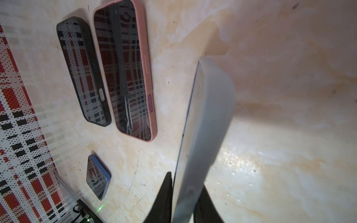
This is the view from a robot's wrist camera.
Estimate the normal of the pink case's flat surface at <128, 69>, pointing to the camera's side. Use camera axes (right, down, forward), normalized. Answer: x=-0.49, y=0.33, z=-0.81
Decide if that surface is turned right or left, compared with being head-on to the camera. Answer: Left.
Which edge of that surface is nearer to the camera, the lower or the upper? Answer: The upper edge.
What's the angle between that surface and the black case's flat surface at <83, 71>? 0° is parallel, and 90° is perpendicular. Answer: 4°.
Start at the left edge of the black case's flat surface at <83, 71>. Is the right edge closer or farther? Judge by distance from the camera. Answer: Closer.
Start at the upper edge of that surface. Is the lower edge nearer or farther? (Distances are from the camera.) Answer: Farther.
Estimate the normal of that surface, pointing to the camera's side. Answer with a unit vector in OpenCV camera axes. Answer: x=-0.43, y=0.36, z=-0.83
